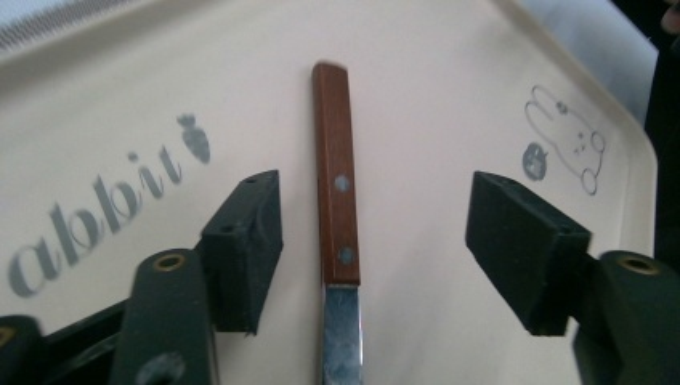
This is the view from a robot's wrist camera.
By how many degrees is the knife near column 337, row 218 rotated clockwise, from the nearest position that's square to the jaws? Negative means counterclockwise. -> -4
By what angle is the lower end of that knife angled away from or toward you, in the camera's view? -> 19° toward
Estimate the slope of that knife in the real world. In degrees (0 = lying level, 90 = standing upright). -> 2°
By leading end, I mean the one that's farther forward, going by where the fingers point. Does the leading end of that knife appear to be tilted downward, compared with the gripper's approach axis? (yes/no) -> no
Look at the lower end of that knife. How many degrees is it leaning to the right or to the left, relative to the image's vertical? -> 3° right
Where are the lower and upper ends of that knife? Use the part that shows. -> column 345, row 384 and column 330, row 63
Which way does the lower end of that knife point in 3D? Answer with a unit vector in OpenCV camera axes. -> x=0.05, y=0.94, z=-0.34
